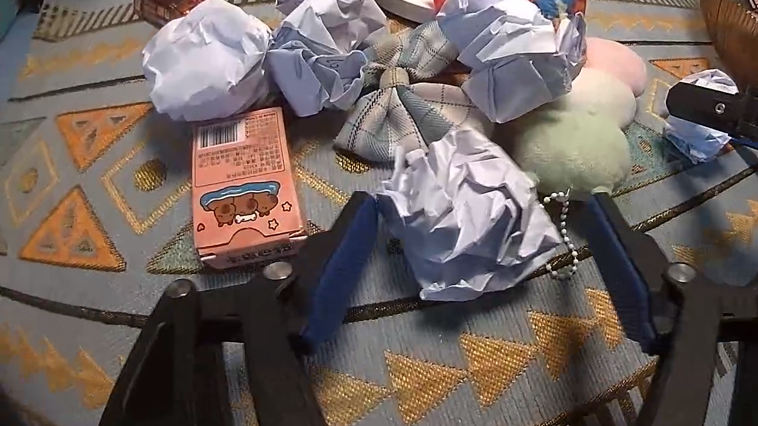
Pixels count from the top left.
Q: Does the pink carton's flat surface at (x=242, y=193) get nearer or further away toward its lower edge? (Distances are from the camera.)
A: nearer
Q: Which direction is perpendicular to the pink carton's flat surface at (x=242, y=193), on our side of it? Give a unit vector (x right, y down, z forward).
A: x=0.03, y=-0.43, z=-0.90
